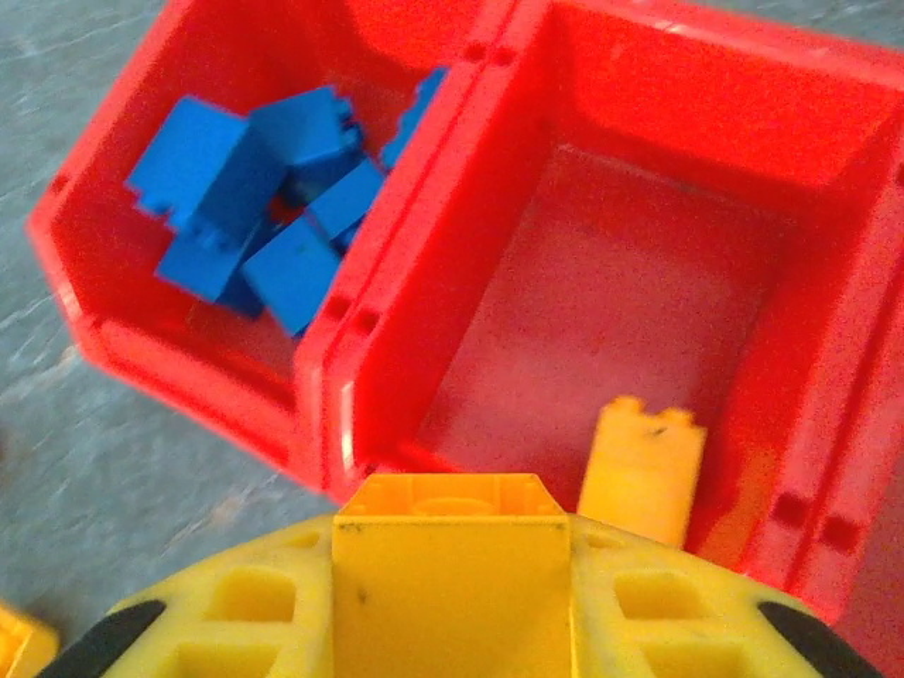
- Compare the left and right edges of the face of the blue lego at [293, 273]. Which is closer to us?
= The right edge.
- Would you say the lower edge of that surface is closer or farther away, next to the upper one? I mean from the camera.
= Closer.
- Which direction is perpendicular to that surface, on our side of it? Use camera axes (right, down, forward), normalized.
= x=-0.19, y=-0.20, z=-0.96
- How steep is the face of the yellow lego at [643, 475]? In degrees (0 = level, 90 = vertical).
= 1°.
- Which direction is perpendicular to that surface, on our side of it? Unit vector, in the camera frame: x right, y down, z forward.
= x=-0.18, y=-0.23, z=-0.96
